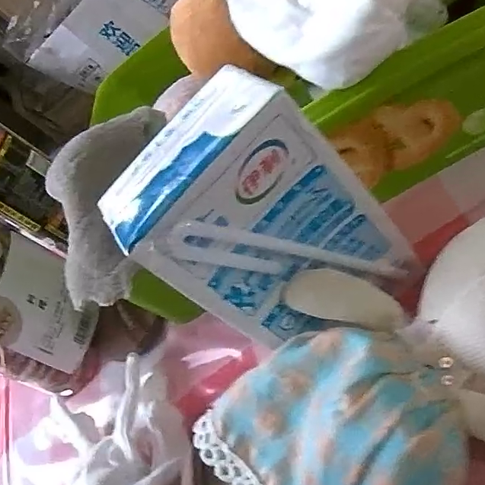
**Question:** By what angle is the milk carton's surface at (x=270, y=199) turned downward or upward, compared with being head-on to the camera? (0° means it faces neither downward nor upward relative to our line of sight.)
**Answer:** Down by 25 degrees.

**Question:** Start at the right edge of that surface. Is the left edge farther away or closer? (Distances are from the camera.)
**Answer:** Closer.

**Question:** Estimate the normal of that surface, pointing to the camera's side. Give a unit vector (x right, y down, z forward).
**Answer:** x=0.42, y=0.43, z=-0.80

